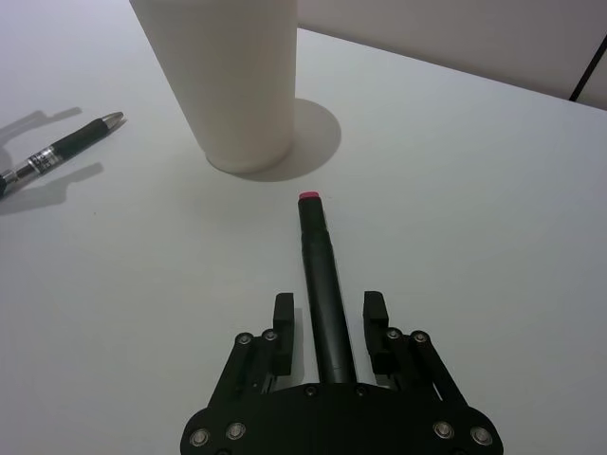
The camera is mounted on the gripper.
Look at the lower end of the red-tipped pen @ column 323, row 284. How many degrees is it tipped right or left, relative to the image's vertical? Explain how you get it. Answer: Ends: lower column 339, row 384; upper column 309, row 191
Result: 9° right
